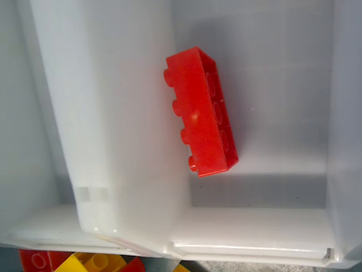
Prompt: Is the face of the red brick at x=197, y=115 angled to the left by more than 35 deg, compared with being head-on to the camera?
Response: No.

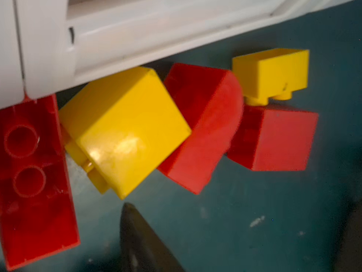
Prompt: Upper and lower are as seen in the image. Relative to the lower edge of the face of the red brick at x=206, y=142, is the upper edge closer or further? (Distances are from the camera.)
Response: Closer.

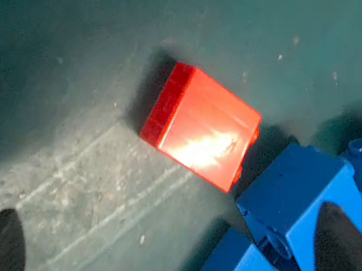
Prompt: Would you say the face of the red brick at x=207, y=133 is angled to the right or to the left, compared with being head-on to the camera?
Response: Right.

